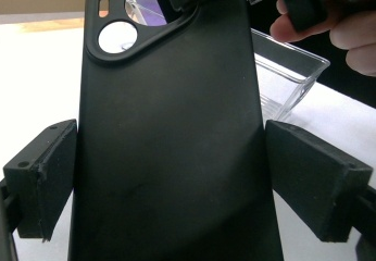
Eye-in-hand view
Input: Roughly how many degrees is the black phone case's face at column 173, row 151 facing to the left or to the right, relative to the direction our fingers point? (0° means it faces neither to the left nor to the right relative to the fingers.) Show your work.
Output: Normal (right, down, forward): [0.15, -0.26, -0.95]
Fingers: [-0.17, -0.30, 0.94]
Result: Left by 2 degrees
